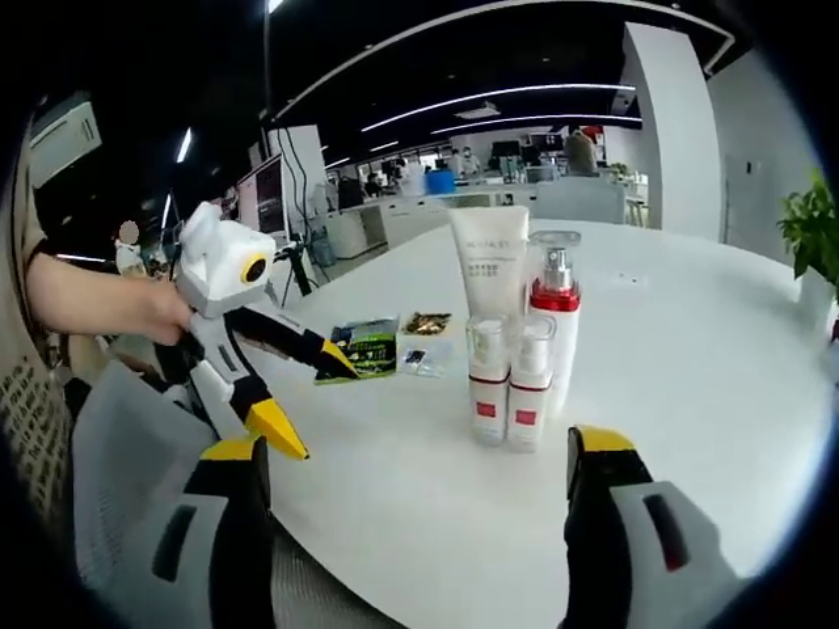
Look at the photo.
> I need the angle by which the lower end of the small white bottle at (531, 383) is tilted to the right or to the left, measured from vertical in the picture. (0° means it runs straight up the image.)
6 deg to the left.
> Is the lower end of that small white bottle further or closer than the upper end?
Further.
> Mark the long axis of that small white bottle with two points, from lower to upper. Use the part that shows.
(521, 451) and (536, 314)
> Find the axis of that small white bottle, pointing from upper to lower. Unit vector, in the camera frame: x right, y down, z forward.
(0.13, 0.91, 0.38)
